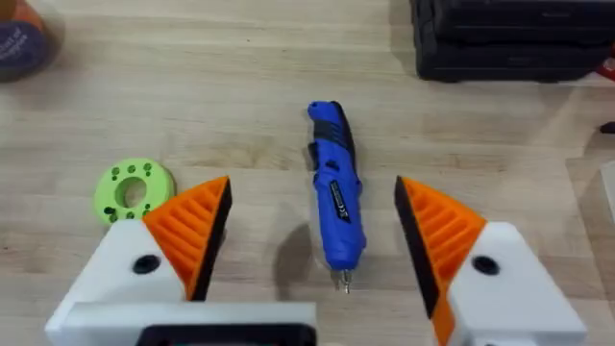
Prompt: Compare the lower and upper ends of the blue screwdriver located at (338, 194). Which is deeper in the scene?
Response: Upper

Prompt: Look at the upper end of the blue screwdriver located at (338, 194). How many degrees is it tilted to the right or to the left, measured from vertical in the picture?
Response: Left by 5°

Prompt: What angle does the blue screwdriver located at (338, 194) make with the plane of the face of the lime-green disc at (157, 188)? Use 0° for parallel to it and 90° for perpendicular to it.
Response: 2°

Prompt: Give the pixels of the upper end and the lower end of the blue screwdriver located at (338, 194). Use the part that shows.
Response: (329, 99) and (347, 292)

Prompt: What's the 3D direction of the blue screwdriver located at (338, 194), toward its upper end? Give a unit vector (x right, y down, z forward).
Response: [-0.06, -0.94, 0.34]

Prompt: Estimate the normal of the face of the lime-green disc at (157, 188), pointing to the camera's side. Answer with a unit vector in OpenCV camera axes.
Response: [-0.02, -0.30, -0.95]

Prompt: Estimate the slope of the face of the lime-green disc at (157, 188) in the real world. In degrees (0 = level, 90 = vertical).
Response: 0°

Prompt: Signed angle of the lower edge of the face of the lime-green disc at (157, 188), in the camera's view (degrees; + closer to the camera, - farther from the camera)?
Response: 17

